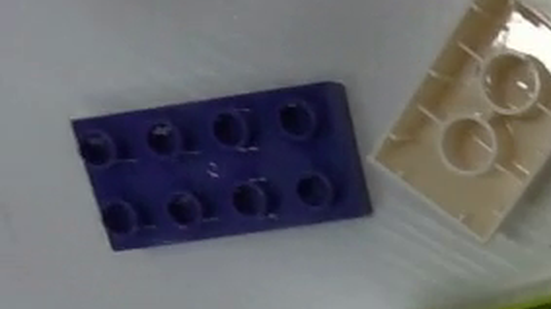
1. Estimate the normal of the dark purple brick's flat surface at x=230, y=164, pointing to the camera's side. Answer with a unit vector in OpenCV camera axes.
(-0.42, 0.00, -0.91)
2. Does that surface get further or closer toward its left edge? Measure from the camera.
further
